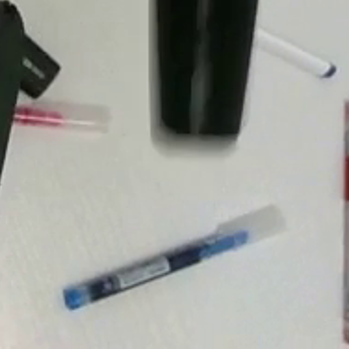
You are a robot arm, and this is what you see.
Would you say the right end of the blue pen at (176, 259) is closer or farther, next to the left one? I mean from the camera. Farther
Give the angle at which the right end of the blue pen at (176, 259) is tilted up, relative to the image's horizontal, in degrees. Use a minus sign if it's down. 21
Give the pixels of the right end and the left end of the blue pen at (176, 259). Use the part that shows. (282, 217) and (65, 302)
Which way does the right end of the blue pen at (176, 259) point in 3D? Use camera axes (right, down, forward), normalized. x=0.85, y=-0.25, z=0.46
